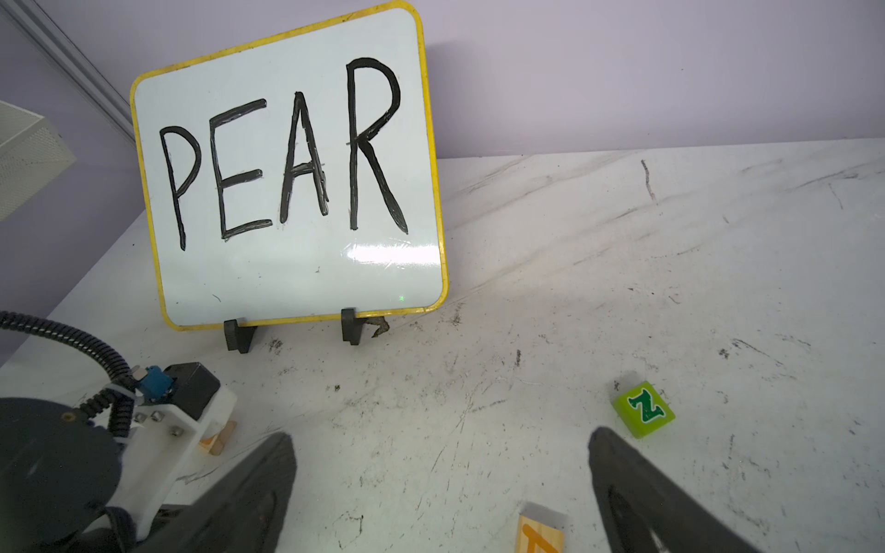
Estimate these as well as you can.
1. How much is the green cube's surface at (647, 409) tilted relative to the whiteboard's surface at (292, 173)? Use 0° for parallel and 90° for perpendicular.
40 degrees
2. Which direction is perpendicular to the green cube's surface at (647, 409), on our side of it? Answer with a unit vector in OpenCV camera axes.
x=-0.20, y=-0.56, z=-0.80
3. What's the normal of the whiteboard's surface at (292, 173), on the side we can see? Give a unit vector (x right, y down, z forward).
x=-0.17, y=0.09, z=-0.98
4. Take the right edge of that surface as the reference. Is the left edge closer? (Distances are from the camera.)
no
